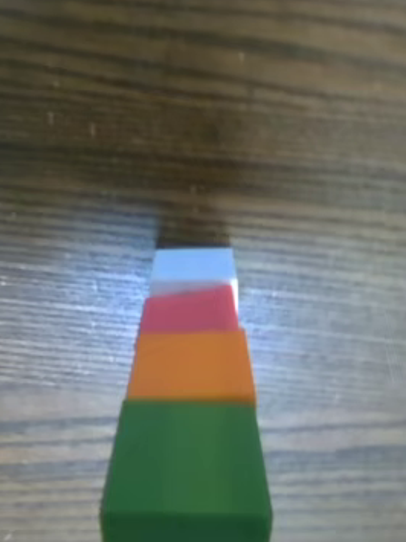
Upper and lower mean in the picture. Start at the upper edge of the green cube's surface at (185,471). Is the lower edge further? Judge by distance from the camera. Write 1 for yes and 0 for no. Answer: 0
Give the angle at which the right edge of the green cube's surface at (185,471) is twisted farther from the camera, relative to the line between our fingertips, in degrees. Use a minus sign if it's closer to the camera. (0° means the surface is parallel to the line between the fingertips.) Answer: -1
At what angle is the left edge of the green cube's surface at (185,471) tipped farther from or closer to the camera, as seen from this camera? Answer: Farther from the camera by 1°.
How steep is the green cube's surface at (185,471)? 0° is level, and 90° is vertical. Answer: 87°.
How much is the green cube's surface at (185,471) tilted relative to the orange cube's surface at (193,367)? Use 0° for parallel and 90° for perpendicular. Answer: 1°.
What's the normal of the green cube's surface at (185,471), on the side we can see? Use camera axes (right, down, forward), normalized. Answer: x=0.01, y=-0.91, z=-0.41
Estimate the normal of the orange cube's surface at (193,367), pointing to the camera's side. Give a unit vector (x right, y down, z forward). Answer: x=-0.02, y=-0.91, z=-0.41
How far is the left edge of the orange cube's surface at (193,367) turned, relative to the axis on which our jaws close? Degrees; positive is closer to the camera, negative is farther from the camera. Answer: -3
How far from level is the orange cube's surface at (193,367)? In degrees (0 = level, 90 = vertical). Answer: 88°.
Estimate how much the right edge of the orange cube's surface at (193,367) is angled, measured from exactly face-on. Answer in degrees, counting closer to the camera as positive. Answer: 2
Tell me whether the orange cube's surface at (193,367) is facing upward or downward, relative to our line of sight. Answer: Upward.
